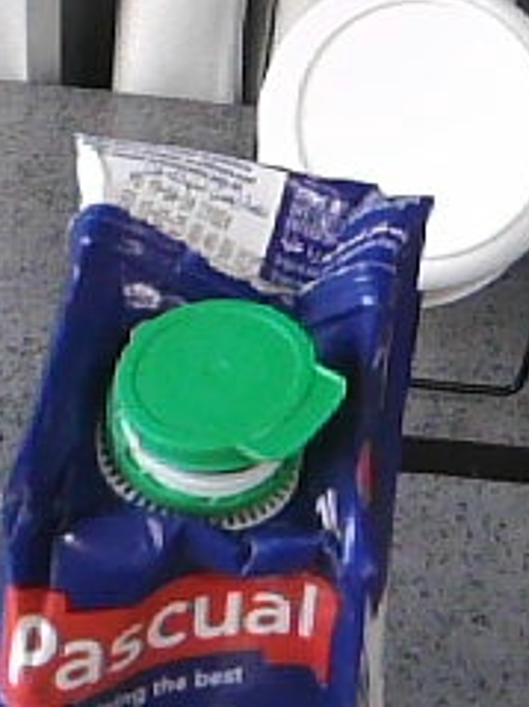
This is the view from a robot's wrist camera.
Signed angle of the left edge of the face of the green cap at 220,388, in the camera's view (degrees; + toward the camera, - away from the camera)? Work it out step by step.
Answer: Normal (right, down, forward): x=-0.07, y=-0.68, z=-0.73
Result: -7
